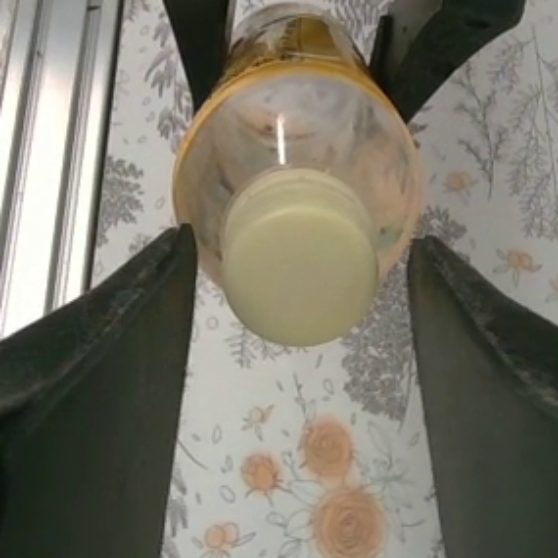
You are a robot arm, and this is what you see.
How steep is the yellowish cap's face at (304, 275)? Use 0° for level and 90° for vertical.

38 deg

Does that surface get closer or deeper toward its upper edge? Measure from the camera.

closer

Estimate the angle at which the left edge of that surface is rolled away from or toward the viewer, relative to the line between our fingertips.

toward by 2 deg

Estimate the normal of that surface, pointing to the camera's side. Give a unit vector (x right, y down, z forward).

x=-0.01, y=0.44, z=-0.90

